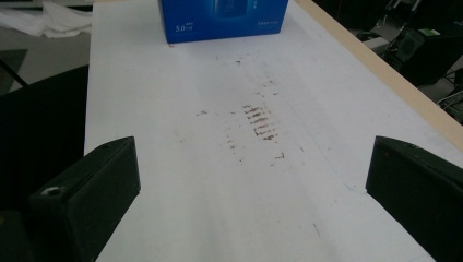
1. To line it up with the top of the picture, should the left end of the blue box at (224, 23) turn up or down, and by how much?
turn it up by 2°
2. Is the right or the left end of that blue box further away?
right
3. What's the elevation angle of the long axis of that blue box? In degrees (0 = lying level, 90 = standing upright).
2°
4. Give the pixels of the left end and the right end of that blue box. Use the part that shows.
(162, 25) and (286, 20)
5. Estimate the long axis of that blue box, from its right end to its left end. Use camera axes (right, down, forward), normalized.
x=-0.95, y=0.16, z=-0.27
